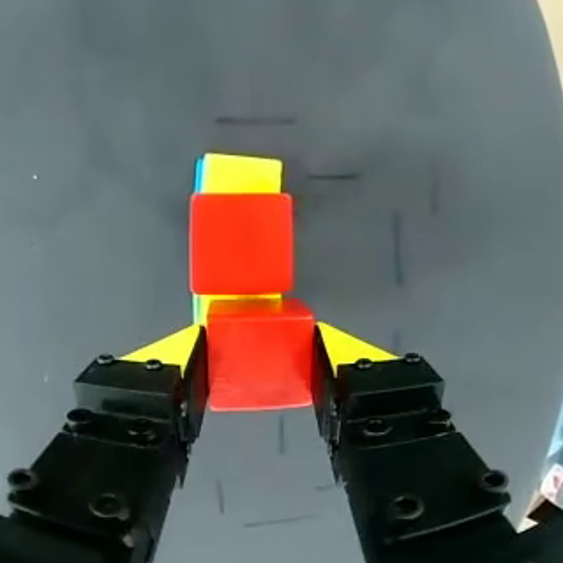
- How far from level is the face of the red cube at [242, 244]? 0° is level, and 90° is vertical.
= 1 deg
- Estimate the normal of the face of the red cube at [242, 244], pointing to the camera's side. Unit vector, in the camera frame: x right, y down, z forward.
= [0.17, 0.12, -0.98]
